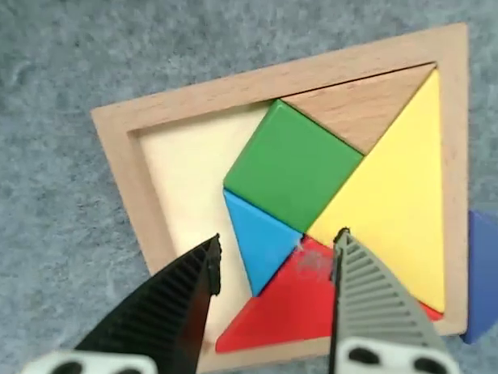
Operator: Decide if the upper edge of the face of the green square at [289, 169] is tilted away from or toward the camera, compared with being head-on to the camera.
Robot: Toward the camera.
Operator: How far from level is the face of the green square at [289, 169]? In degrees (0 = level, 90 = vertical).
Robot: 0°.
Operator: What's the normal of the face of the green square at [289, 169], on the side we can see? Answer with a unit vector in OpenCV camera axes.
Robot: (0.00, 0.34, -0.94)
